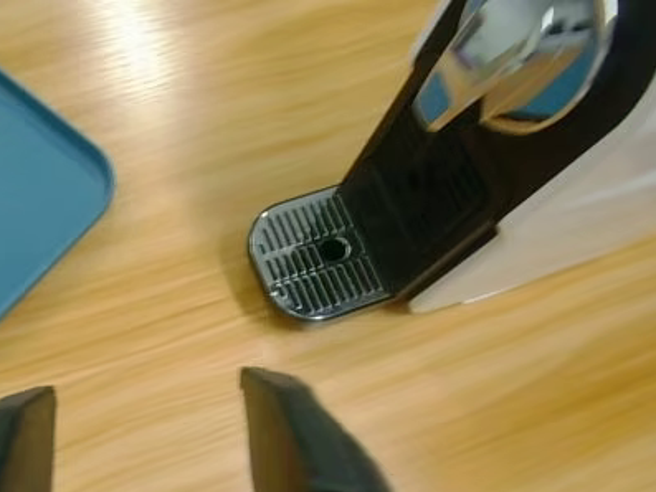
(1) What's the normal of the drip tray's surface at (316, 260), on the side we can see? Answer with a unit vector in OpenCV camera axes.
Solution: (0.35, -0.46, -0.82)
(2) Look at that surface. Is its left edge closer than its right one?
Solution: Yes.
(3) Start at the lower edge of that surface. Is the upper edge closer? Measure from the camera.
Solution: No.
